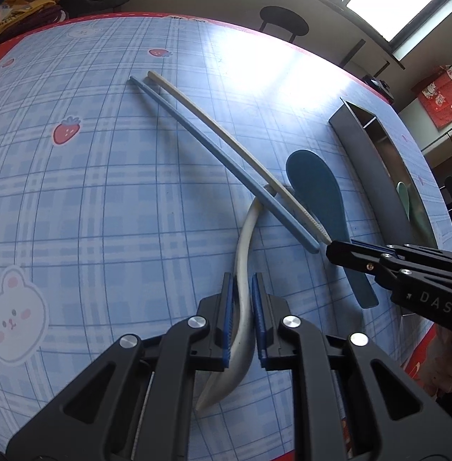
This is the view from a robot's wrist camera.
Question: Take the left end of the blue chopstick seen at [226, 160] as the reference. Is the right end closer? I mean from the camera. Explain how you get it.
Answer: Ends: right [317, 252]; left [130, 76]
Axis, left to right (right, down, forward): (0.66, 0.72, -0.20)
Result: Yes.

